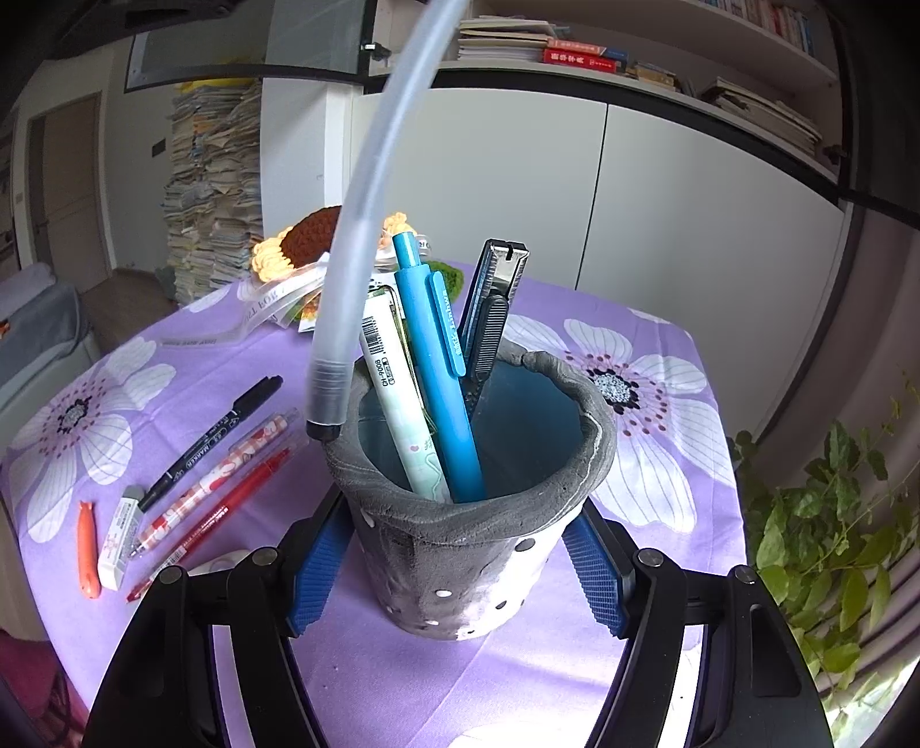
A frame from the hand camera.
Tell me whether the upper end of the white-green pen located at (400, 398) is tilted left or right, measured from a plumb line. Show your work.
Ends: upper (371, 289); lower (434, 506)
Axis, lower to upper (right, down, forward): [-0.23, -0.95, -0.24]
Up: [0.09, -0.82, -0.57]
Result: left
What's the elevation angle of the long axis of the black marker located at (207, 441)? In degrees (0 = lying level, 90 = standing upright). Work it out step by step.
Ends: left (140, 511); right (281, 376)
Axis, right to left (right, down, forward): [-0.37, 0.52, -0.77]
Up: [0.09, -0.82, -0.57]
Result: 1 deg
